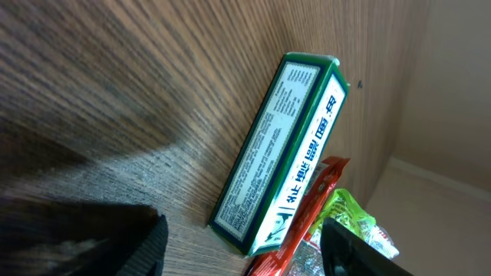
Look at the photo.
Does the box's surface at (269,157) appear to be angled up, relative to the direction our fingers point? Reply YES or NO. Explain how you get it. Normal (right, down, forward): (-0.49, -0.18, -0.86)
Fingers: (0.00, -0.42, 0.91)
Result: YES
